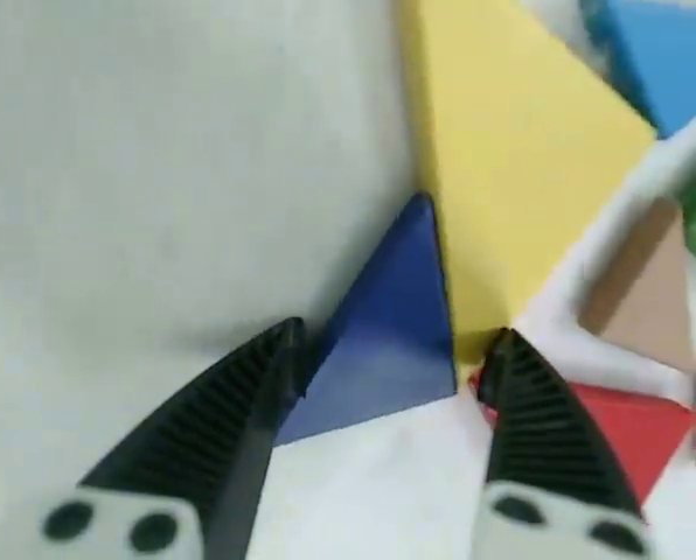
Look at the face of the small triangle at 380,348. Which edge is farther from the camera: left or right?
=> the right edge
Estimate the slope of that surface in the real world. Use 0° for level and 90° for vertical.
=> 7 deg
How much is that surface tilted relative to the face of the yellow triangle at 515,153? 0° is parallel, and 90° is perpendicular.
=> 5 deg
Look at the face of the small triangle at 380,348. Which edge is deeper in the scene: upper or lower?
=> the lower edge
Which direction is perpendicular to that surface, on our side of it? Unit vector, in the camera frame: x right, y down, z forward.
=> [0.24, 0.43, -0.87]
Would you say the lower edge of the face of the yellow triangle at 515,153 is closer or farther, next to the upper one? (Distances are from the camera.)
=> farther
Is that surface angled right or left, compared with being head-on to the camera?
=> right
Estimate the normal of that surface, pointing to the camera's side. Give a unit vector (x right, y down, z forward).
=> [0.21, 0.35, -0.91]
